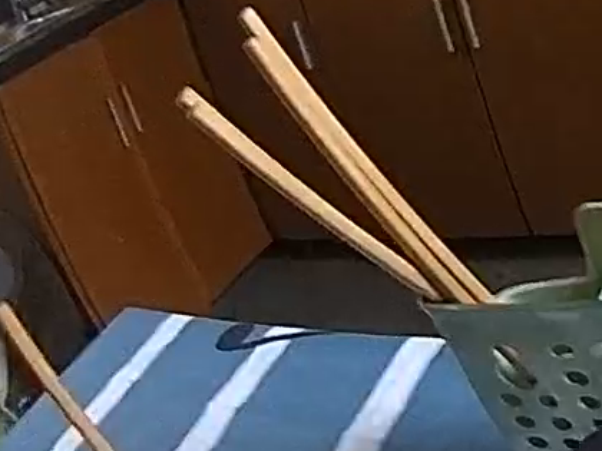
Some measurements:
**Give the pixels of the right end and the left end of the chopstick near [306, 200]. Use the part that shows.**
[442, 297] and [178, 93]

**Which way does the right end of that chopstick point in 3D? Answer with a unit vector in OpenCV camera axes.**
(0.77, 0.52, 0.37)

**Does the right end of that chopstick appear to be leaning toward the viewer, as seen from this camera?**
nope

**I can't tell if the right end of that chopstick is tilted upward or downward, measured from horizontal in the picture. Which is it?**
down

